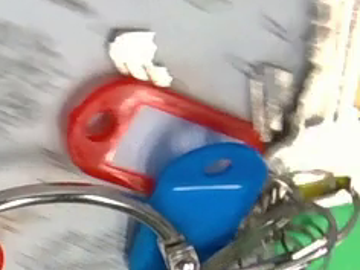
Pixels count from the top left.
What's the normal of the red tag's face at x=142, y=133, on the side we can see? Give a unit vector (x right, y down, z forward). (0.48, 0.40, -0.78)
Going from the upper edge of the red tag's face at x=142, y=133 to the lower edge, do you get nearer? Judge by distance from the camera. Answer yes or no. No
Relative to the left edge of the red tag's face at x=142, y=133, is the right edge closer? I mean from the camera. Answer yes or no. No
